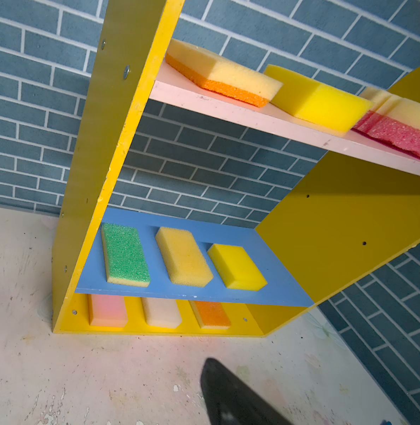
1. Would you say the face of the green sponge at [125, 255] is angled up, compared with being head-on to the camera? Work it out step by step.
Normal (right, down, forward): [0.50, -0.73, -0.47]
Result: yes
